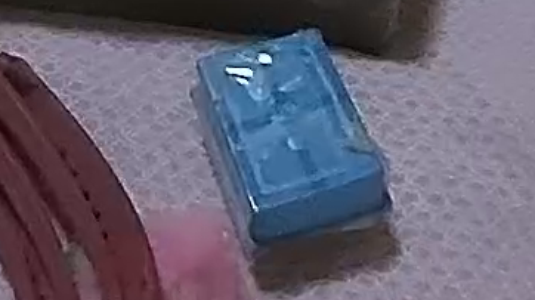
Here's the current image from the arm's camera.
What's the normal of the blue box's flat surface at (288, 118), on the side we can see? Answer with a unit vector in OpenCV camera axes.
[-0.07, -0.55, -0.83]

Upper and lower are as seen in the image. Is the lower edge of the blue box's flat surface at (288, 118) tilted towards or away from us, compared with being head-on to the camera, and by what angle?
35 deg towards

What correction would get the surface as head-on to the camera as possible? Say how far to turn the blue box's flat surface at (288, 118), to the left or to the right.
turn it 3 deg right

